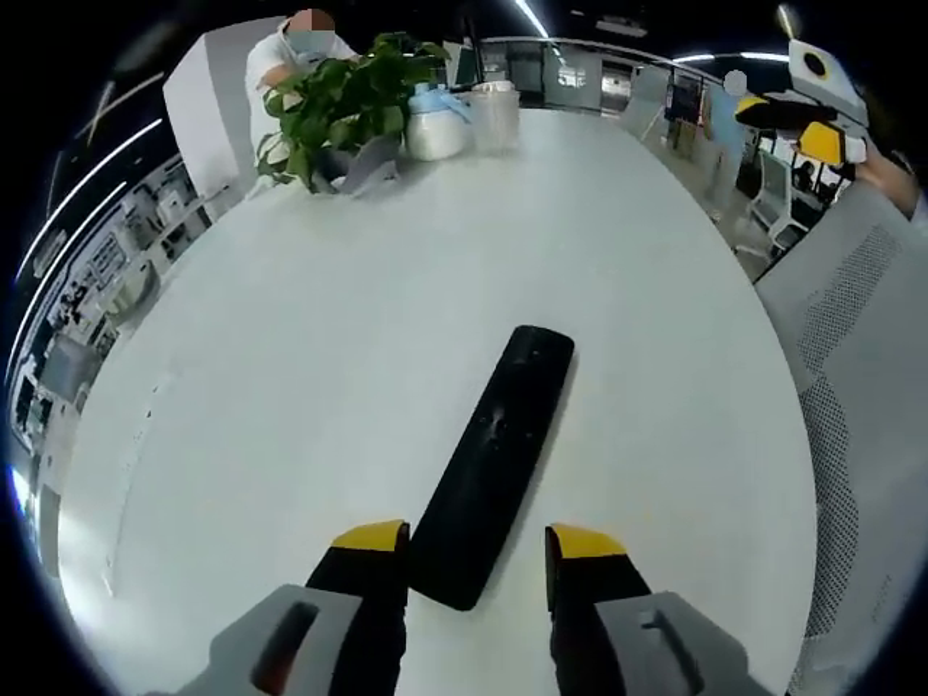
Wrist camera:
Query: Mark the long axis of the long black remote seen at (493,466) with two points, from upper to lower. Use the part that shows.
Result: (546,329) and (433,599)
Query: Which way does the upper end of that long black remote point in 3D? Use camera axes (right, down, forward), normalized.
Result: (0.41, -0.74, 0.54)
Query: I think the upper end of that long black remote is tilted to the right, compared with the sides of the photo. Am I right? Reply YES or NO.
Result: YES
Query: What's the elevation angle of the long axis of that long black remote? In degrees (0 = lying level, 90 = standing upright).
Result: 0°
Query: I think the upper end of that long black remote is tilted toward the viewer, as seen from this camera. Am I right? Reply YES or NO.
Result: NO
